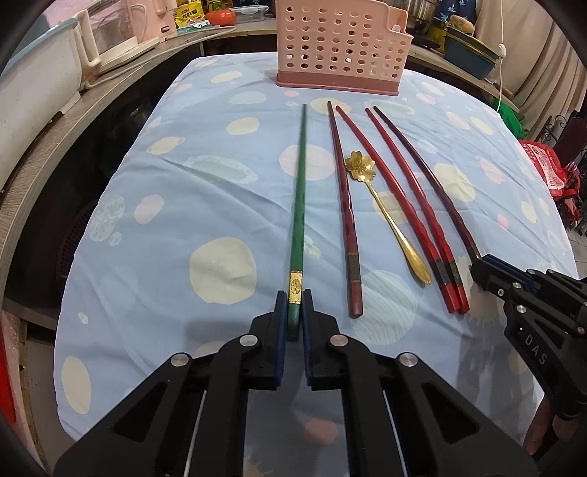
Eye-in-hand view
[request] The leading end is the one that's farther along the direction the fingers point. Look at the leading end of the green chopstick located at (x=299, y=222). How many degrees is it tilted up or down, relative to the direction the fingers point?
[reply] up by 45°
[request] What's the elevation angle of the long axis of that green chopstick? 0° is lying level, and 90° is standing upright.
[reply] 1°
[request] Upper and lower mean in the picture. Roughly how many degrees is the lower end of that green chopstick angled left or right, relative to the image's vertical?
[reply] left by 3°
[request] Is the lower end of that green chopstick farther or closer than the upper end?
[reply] closer
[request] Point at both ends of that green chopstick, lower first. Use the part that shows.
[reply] (x=292, y=340) and (x=304, y=103)
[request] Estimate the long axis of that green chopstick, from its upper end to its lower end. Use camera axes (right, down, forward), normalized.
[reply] x=-0.05, y=0.87, z=-0.49
